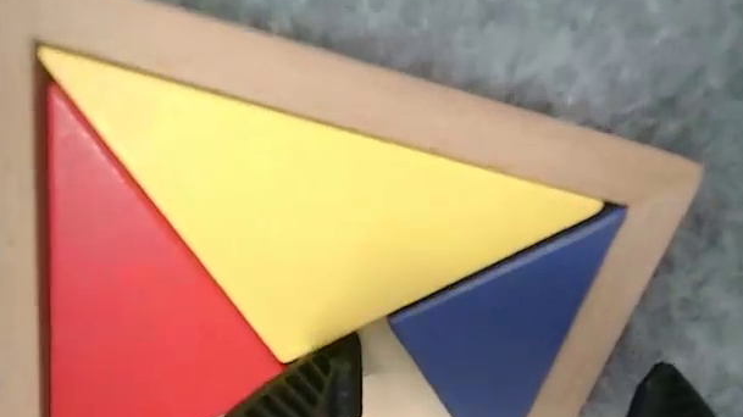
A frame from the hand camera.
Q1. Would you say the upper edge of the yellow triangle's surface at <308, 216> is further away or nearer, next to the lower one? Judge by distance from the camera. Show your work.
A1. Normal (right, down, forward): (-0.07, 0.34, -0.94)
Result: nearer

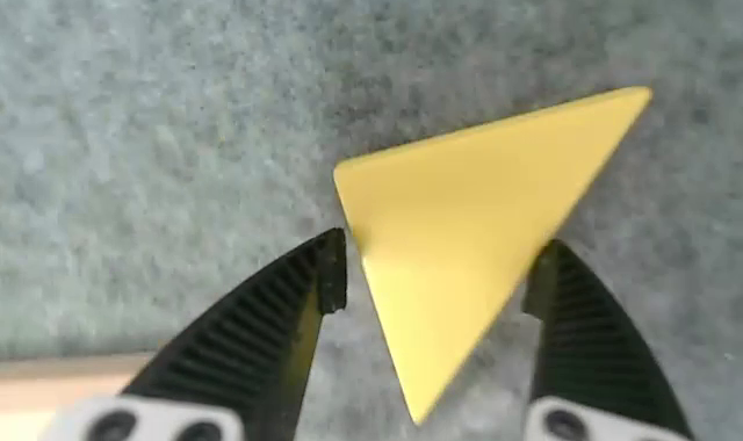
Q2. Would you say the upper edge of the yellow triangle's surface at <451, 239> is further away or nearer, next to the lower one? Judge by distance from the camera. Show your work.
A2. Normal (right, down, forward): (-0.08, 0.31, -0.95)
Result: nearer

